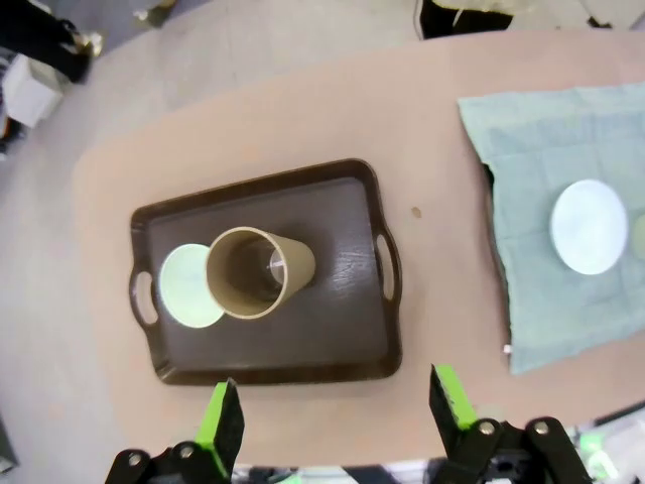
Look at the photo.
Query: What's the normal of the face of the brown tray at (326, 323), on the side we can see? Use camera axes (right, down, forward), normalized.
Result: [-0.22, 0.01, -0.98]
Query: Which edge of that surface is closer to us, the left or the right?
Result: right
